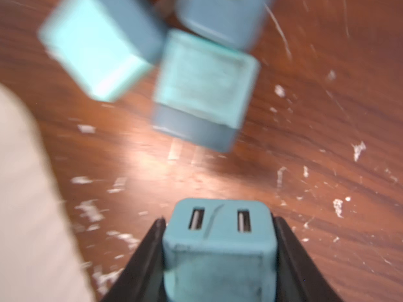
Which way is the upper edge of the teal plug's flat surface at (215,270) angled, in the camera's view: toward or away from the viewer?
Toward
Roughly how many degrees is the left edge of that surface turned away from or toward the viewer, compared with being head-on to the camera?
Away by 5°
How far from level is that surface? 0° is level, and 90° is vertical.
4°
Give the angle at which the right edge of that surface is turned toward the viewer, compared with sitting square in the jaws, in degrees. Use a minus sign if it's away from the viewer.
5
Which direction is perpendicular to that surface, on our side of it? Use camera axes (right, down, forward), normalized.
(-0.11, 0.37, -0.92)
